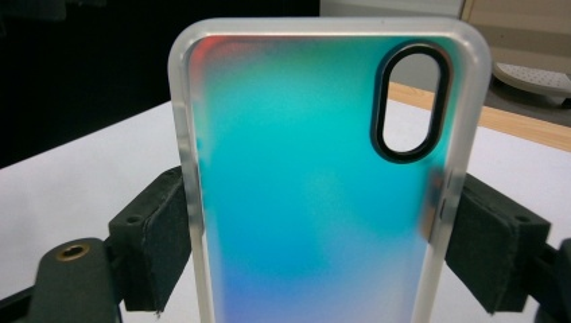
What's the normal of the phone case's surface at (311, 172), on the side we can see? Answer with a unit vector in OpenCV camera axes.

(-0.02, 0.41, -0.91)

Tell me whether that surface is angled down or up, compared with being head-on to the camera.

down

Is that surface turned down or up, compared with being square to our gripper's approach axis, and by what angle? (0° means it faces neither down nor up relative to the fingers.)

down by 7°

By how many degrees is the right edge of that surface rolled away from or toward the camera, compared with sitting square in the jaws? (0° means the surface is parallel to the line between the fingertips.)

toward the camera by 2°

